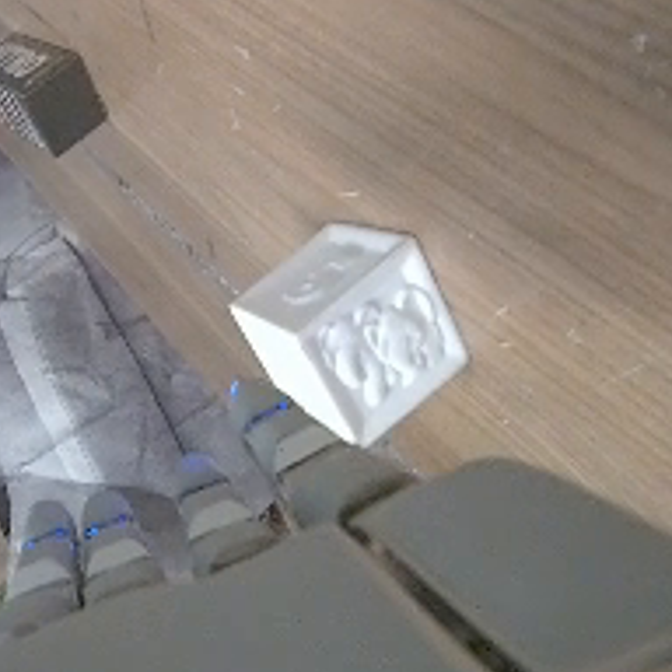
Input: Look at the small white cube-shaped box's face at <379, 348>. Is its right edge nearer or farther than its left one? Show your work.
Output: Normal (right, down, forward): [0.51, 0.19, -0.84]
Result: Farther.
